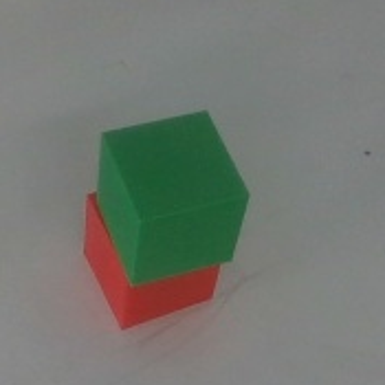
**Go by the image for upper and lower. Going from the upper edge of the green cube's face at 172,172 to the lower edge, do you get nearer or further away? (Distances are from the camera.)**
nearer

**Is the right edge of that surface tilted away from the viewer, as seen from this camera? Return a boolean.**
true

